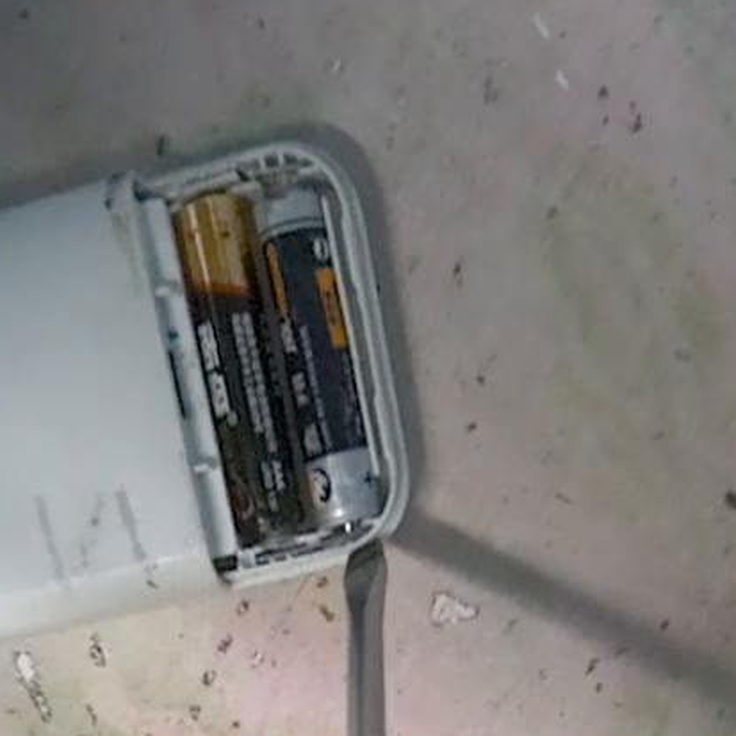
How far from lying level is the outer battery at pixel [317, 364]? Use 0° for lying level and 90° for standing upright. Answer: 1 deg
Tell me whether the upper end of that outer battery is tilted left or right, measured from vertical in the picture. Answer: left
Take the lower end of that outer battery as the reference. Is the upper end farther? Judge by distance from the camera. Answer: yes
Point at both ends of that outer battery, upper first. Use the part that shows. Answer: [283, 191] and [349, 523]
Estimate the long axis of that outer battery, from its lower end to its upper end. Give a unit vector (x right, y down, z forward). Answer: x=-0.21, y=-0.97, z=0.14
